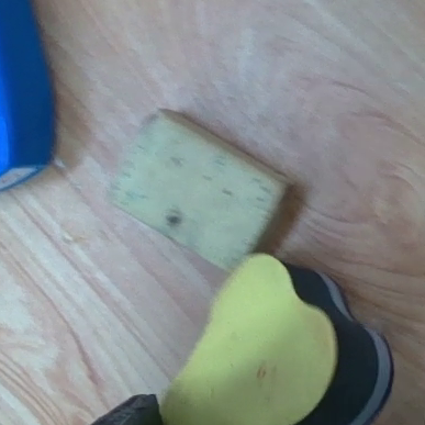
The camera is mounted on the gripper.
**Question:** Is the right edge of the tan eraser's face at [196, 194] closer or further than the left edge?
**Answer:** closer

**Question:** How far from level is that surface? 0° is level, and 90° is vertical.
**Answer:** 1 degree

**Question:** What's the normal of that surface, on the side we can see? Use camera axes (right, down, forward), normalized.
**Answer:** x=-0.30, y=0.05, z=-0.95

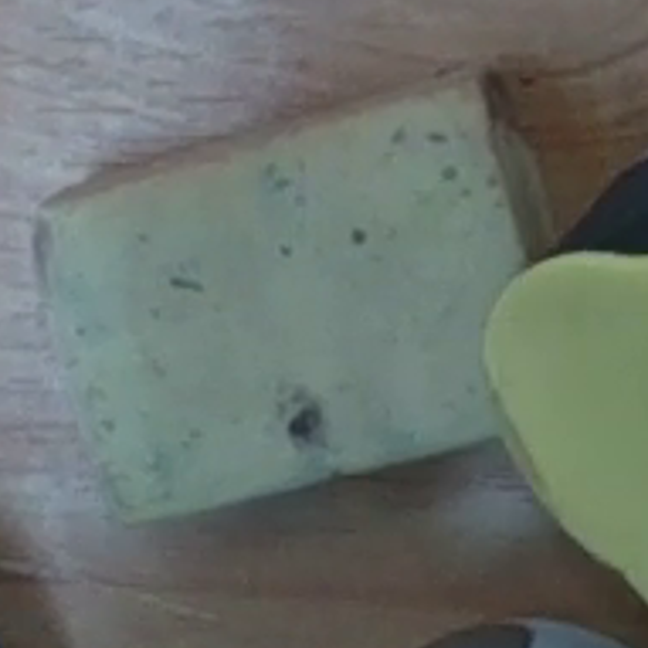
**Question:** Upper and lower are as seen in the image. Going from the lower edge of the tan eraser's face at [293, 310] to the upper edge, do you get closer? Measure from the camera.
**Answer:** yep

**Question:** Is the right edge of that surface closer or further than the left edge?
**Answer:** closer

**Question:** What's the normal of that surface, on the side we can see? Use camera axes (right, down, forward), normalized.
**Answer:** x=-0.23, y=0.22, z=-0.95

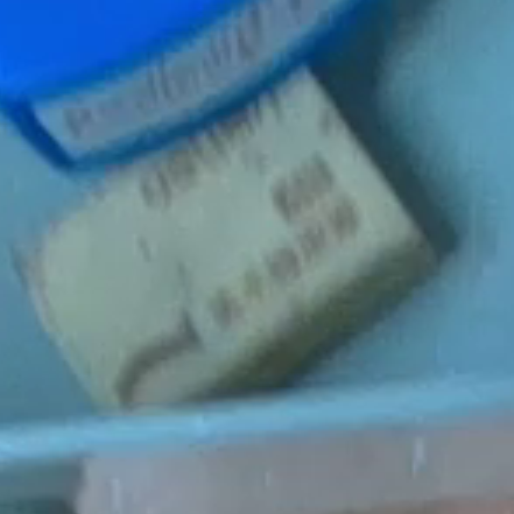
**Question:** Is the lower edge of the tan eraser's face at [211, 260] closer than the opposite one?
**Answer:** yep

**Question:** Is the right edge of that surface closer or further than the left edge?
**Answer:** closer

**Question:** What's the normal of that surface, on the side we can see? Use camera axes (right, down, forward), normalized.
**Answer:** x=-0.26, y=-0.21, z=-0.94

